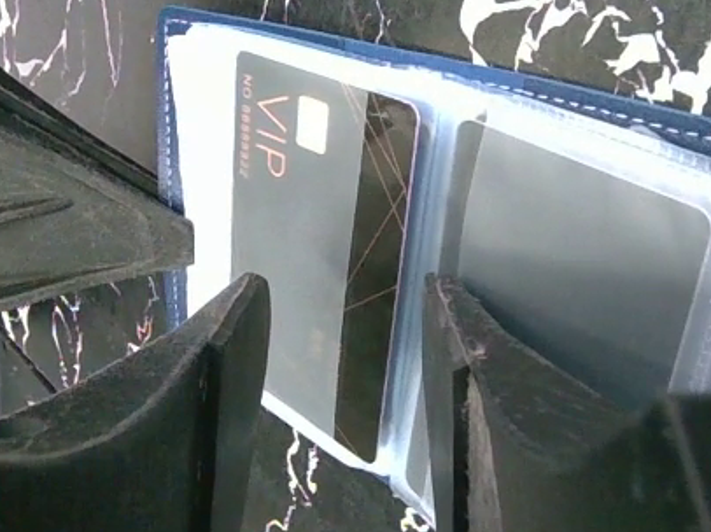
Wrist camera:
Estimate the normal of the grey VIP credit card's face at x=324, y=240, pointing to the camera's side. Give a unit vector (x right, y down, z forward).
(-0.66, 0.28, -0.70)
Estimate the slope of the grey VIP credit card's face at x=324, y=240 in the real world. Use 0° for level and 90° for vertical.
2 degrees
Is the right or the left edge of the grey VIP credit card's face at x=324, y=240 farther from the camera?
the left edge
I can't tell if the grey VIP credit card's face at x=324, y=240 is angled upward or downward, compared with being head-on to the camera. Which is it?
downward
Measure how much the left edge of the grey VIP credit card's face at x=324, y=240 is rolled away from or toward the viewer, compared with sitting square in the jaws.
away from the viewer by 40 degrees
